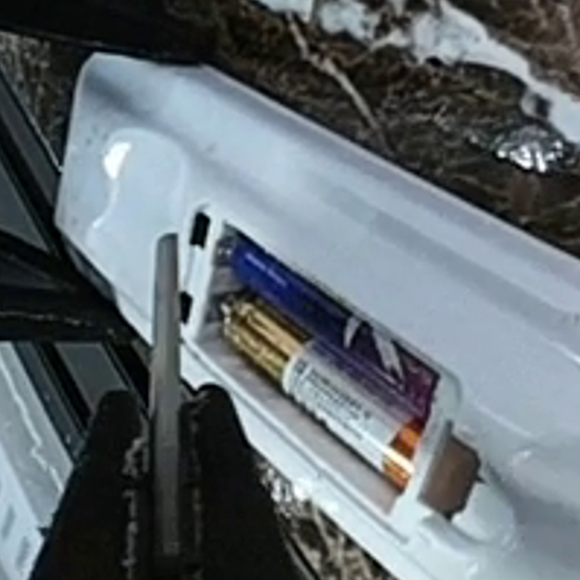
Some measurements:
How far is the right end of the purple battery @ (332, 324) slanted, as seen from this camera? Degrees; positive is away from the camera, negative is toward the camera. -31
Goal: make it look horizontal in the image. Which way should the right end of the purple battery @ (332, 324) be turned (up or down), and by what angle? turn it up by 35 deg
